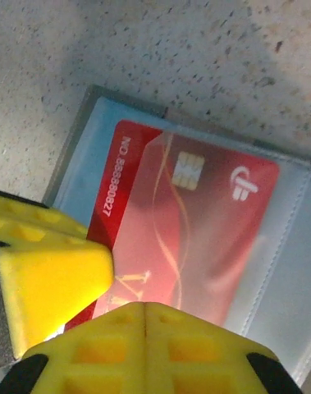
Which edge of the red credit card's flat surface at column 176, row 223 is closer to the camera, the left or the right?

The right edge.

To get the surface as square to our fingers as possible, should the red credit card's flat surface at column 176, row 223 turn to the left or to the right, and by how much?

Turn it 16° to the right.

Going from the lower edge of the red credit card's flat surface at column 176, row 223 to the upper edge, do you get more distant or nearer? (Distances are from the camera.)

Nearer.

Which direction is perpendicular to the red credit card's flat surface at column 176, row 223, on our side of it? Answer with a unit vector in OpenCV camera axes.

[-0.22, 0.10, -0.97]

